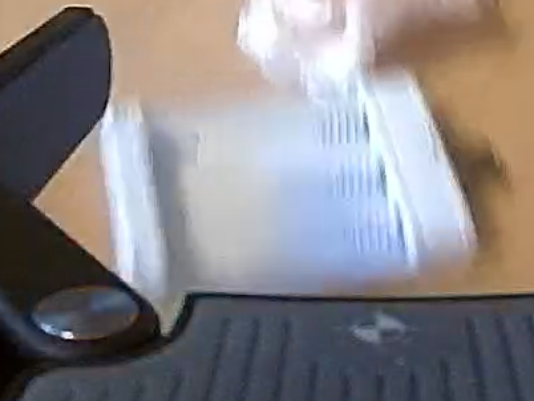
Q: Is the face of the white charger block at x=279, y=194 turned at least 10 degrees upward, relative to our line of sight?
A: yes
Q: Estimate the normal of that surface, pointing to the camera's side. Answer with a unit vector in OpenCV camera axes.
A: (0.06, -0.44, -0.89)
